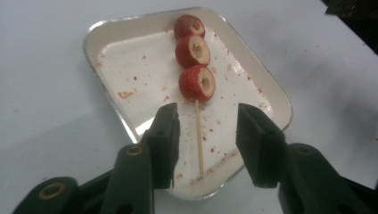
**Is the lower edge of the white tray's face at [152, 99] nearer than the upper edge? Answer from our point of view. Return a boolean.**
True

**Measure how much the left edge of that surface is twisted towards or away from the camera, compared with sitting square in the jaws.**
Towards by 20 degrees.

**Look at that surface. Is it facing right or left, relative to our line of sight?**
Right.

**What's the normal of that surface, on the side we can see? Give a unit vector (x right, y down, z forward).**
(0.35, -0.43, -0.83)

